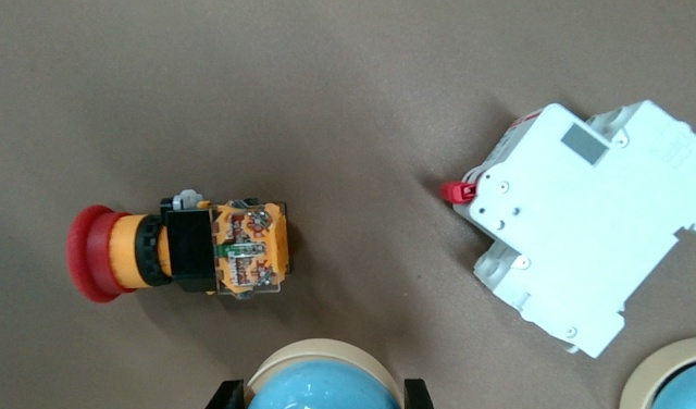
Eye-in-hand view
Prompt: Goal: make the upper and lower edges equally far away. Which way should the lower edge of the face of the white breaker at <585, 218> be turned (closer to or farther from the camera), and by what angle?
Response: turn it 5° closer to the camera

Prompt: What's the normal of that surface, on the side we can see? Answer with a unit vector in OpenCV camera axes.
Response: x=-0.09, y=0.05, z=-1.00

